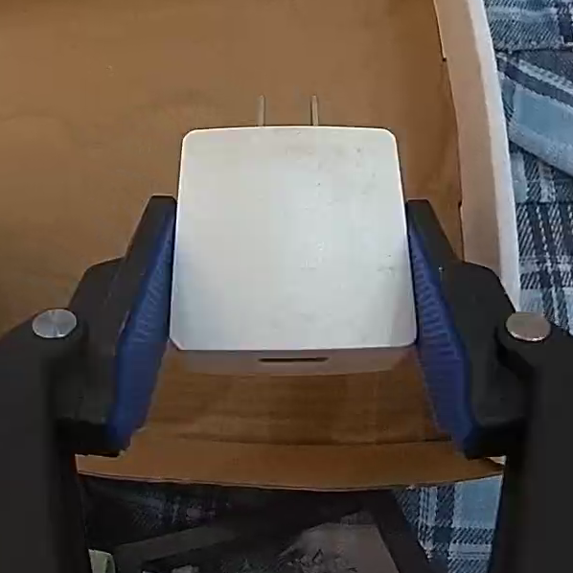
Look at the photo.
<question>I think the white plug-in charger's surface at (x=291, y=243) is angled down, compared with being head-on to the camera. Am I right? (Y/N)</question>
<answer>N</answer>
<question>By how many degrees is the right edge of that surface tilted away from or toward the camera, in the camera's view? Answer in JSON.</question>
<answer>{"direction": "away", "degrees": 1}</answer>
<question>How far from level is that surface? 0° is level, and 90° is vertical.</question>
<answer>13 deg</answer>
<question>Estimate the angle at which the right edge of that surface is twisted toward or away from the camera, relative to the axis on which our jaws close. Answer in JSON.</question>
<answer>{"direction": "none", "degrees": 0}</answer>
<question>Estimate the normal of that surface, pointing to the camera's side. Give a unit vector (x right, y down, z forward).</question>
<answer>x=0.01, y=-0.25, z=-0.97</answer>
